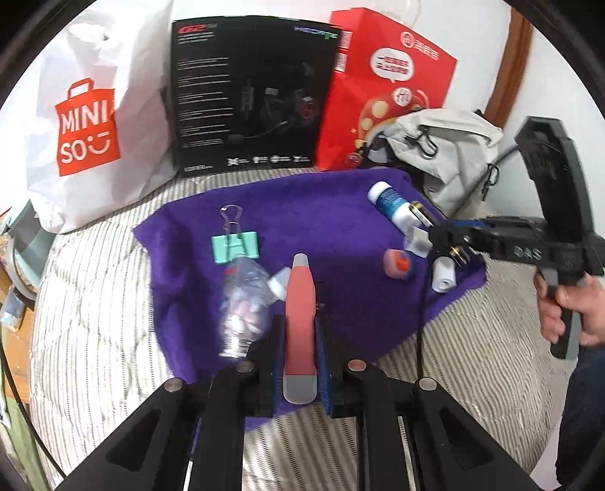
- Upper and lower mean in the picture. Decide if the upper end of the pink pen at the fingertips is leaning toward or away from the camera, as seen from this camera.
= Away from the camera.
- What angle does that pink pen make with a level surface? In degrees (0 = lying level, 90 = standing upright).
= 2 degrees.
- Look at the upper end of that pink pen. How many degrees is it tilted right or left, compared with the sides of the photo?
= 1 degree right.
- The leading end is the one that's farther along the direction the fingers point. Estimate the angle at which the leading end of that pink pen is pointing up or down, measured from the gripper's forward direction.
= 40 degrees up.
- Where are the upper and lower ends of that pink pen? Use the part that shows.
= (300,254) and (299,404)
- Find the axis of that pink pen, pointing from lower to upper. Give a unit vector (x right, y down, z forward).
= [0.00, -0.78, 0.62]
